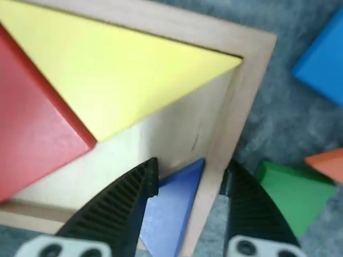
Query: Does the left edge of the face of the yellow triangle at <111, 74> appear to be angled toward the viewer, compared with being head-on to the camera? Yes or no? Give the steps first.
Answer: Normal (right, down, forward): (-0.07, 0.38, -0.92)
Result: No
